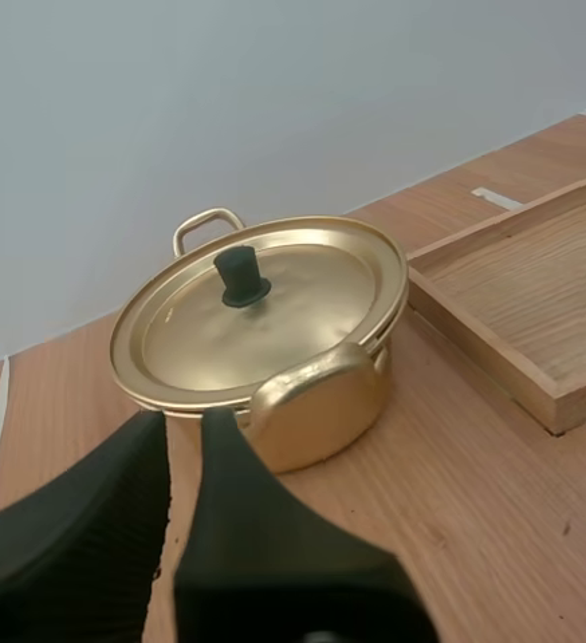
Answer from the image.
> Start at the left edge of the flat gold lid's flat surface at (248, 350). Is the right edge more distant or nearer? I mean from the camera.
Nearer
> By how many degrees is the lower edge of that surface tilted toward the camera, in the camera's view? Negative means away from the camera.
52
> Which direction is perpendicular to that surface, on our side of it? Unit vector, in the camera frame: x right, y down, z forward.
x=-0.28, y=-0.77, z=-0.57
